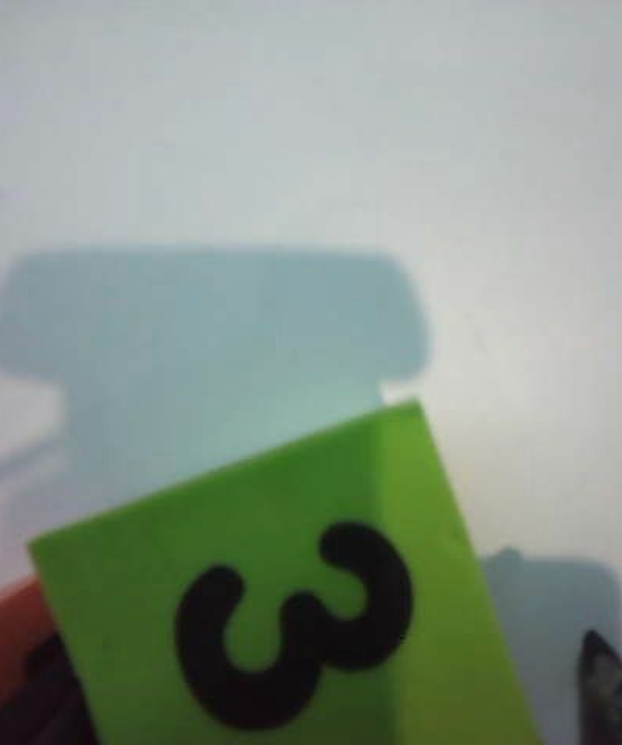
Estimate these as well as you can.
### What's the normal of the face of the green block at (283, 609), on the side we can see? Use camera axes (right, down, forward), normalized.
(-0.13, -0.05, -0.99)

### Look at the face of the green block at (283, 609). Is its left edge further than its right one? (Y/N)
Y

